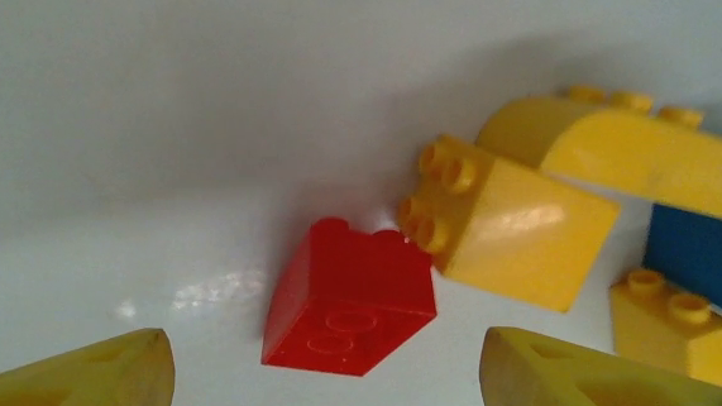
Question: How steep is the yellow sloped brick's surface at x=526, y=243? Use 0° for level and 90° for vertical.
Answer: 0 degrees.

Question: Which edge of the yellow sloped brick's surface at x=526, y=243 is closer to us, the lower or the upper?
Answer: Upper.

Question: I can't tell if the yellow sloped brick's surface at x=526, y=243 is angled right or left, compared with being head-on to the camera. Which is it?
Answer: Right.

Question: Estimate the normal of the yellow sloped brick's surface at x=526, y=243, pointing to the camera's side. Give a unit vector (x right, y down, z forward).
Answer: [0.26, 0.32, -0.91]

